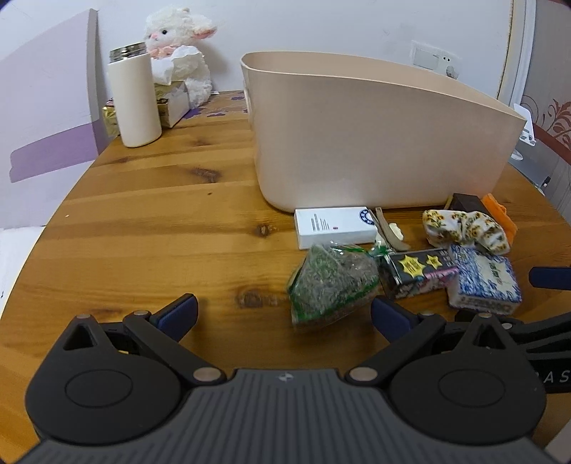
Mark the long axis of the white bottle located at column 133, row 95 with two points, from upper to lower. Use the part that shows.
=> column 127, row 45 and column 143, row 145
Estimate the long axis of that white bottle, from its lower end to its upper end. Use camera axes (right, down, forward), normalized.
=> x=0.05, y=-0.72, z=-0.70
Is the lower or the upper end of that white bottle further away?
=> lower
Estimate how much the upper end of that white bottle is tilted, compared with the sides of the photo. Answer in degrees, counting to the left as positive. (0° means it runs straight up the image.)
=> 9
